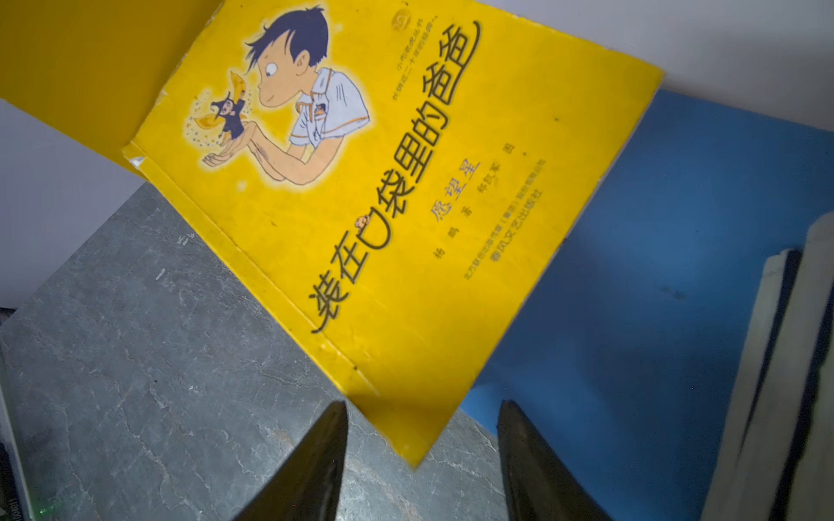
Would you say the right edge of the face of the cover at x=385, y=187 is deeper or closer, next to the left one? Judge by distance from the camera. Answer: Closer
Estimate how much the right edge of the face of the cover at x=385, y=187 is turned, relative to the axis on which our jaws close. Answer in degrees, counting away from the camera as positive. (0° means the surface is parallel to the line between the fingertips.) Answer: -17
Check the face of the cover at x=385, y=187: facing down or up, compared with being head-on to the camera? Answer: Up
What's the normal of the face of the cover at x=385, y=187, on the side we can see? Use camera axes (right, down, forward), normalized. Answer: (-0.30, -0.19, -0.93)
